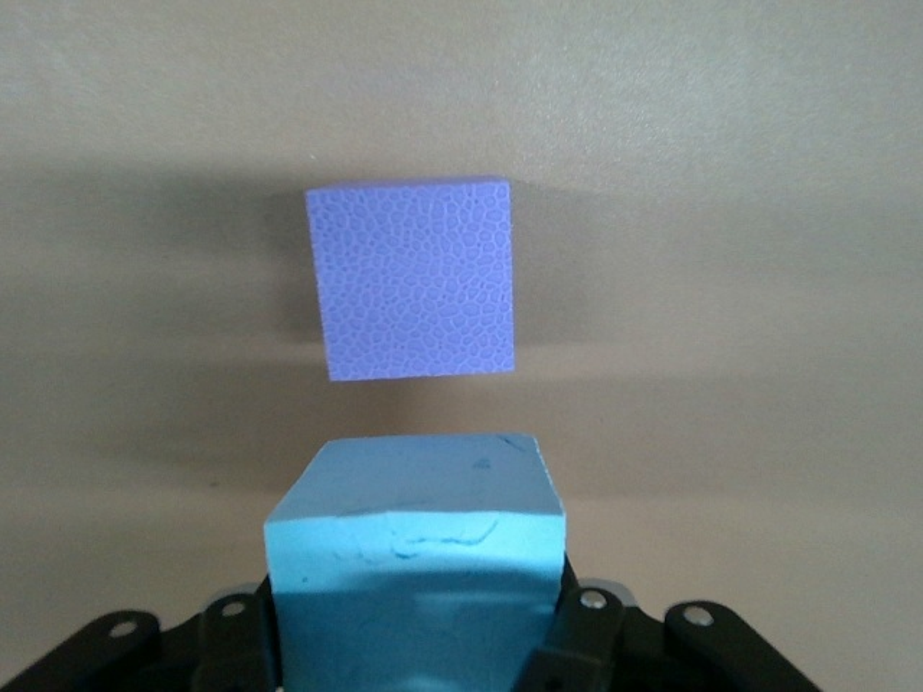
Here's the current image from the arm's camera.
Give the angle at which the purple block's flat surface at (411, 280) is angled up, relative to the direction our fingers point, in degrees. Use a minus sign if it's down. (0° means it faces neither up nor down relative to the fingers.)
-12
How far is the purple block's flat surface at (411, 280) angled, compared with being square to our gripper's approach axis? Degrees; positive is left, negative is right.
0
